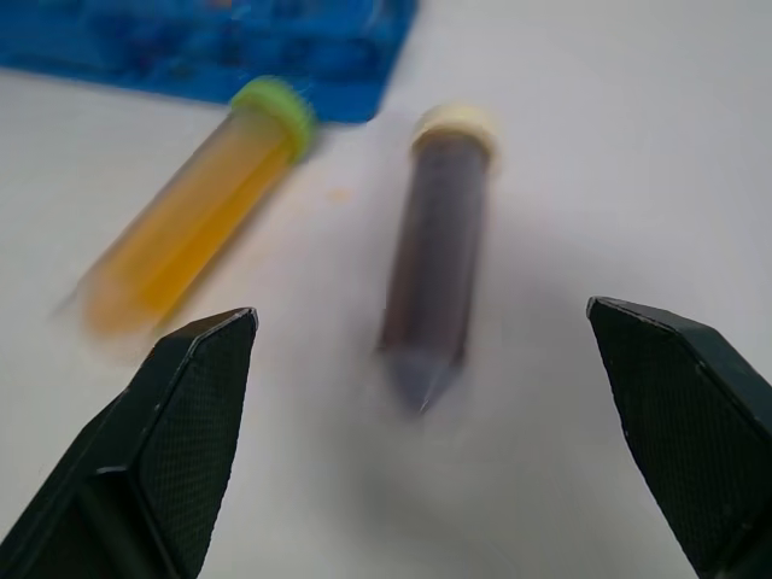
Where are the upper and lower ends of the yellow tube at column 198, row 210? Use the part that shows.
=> column 294, row 94 and column 97, row 333
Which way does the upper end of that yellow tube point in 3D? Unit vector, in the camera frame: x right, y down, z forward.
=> [0.45, -0.80, 0.39]
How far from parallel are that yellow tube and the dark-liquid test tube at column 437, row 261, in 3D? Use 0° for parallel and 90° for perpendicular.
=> 17°
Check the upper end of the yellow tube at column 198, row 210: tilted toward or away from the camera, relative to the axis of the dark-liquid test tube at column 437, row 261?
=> Toward the camera
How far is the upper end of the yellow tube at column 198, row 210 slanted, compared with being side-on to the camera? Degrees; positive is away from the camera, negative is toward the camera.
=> 20
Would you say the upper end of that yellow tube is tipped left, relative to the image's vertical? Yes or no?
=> No
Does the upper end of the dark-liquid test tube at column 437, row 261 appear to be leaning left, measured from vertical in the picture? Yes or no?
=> No
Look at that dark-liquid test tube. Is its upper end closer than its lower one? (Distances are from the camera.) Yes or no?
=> No
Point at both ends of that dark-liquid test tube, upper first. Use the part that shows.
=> column 462, row 105 and column 413, row 411
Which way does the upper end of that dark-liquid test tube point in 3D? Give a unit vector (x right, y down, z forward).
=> [0.18, -0.86, 0.48]
